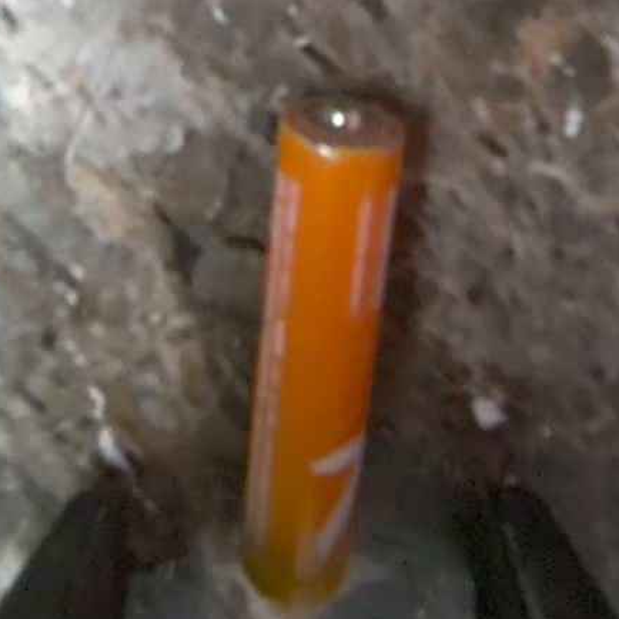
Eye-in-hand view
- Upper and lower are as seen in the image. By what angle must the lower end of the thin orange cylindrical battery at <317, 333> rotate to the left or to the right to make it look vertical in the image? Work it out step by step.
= Ends: lower <288, 606>; upper <342, 97>
Result: Turn it 6 degrees to the right.
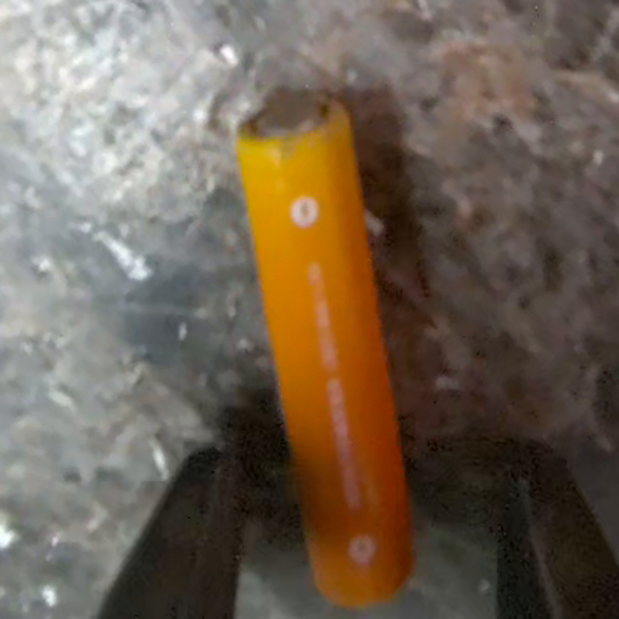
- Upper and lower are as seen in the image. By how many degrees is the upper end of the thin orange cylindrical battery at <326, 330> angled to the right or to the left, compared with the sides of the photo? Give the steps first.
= Ends: upper <292, 93>; lower <365, 606>
Result: 8 degrees to the left.
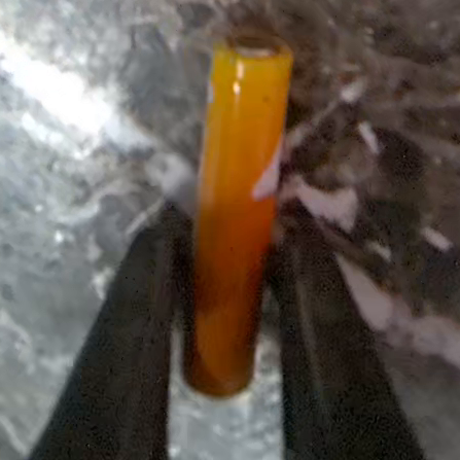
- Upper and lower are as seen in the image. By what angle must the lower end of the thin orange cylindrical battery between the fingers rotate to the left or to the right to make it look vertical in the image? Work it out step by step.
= Ends: lower <215, 396>; upper <254, 34>
Result: Turn it 6 degrees to the right.
